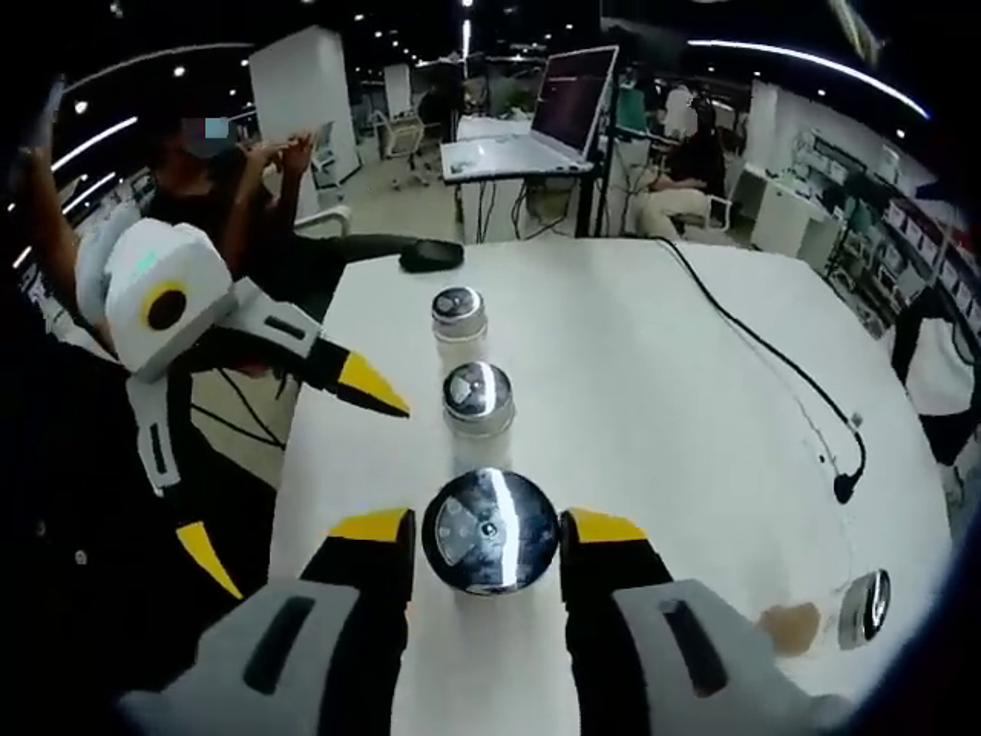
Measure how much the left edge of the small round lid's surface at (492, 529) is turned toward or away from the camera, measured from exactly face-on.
Toward the camera by 2 degrees

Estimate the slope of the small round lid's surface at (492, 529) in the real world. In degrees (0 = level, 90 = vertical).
5 degrees

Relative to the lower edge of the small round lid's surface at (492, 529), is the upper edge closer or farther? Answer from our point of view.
Farther

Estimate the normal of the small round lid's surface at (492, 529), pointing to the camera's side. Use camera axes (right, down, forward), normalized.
(0.03, -0.62, -0.78)

